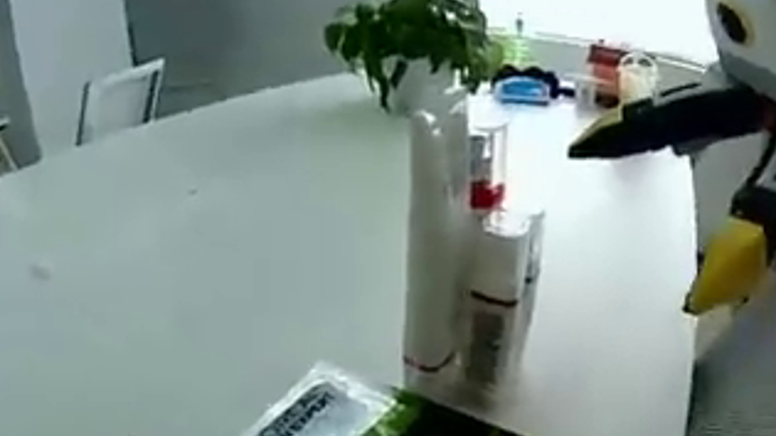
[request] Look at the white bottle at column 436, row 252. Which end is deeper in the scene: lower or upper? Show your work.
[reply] Ends: upper column 441, row 113; lower column 424, row 392
Axis, lower to upper (right, down, forward): x=0.01, y=-0.92, z=-0.39
Result: The lower end.
